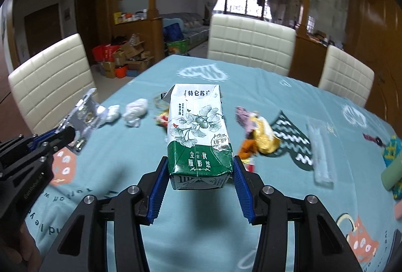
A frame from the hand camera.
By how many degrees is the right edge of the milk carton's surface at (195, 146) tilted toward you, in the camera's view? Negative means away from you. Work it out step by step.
Normal (right, down, forward): x=0.09, y=-0.63, z=-0.77
Result: -5
